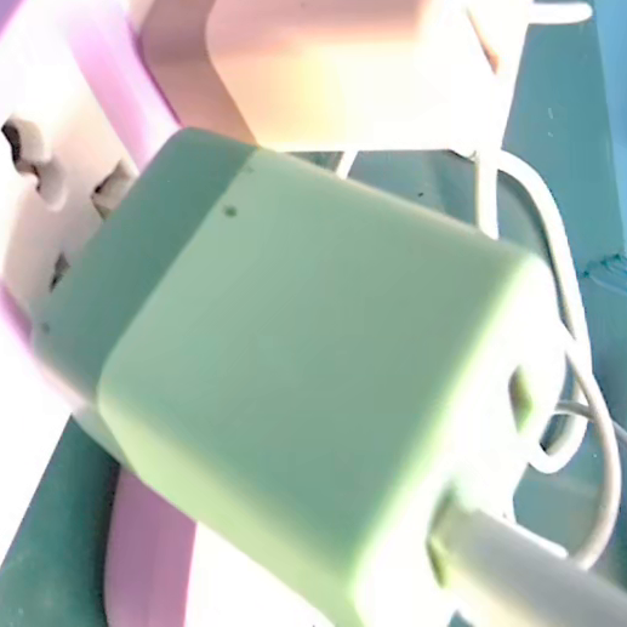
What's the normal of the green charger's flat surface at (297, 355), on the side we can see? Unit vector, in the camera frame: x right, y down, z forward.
(-0.13, -0.50, -0.85)

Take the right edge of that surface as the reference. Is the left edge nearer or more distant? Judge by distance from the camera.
More distant

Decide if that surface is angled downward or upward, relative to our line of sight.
Up

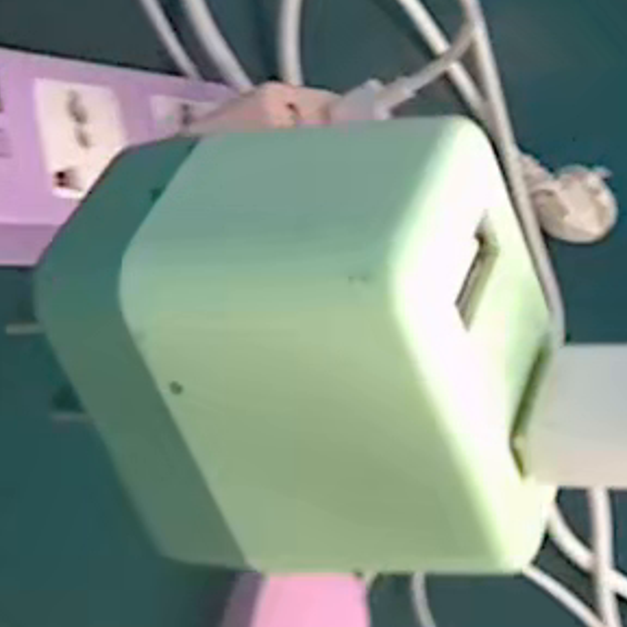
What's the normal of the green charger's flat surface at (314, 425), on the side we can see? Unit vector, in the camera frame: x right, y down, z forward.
(-0.27, 0.68, -0.68)

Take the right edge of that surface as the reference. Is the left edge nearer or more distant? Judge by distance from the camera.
More distant

